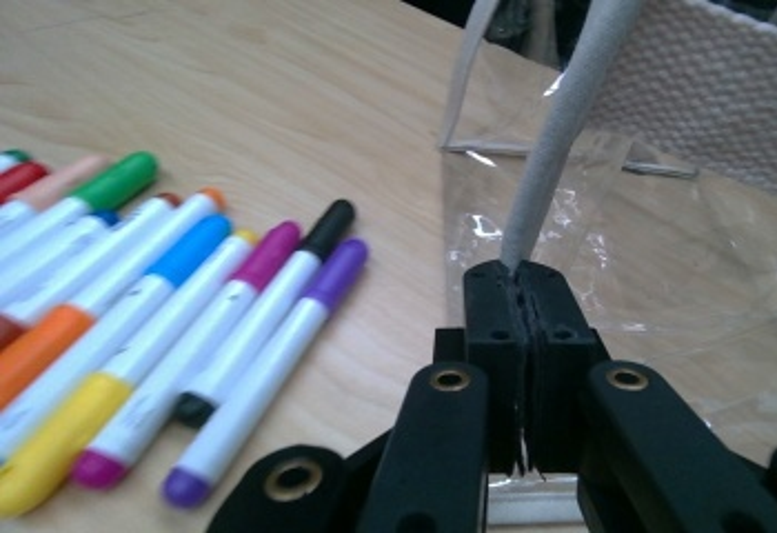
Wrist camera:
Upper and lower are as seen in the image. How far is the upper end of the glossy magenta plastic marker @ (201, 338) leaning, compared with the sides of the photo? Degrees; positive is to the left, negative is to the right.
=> -38
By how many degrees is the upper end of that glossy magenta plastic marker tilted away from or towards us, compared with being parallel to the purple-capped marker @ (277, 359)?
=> 0°
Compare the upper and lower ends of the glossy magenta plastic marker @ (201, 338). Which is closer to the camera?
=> Lower
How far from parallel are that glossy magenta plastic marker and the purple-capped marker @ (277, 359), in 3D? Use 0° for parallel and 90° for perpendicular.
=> 3°
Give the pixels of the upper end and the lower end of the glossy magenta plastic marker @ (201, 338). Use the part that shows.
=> (293, 222) and (84, 486)
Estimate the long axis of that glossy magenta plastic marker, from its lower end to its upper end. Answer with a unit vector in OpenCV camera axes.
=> [0.36, -0.68, 0.64]
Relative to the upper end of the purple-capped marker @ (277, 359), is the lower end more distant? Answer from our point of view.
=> No
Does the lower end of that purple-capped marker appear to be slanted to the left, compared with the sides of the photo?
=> Yes
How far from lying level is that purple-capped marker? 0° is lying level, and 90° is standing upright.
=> 1°
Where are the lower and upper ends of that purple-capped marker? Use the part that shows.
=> (173, 504) and (361, 241)
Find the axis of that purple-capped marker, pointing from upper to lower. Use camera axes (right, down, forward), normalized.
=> [-0.39, 0.65, -0.65]
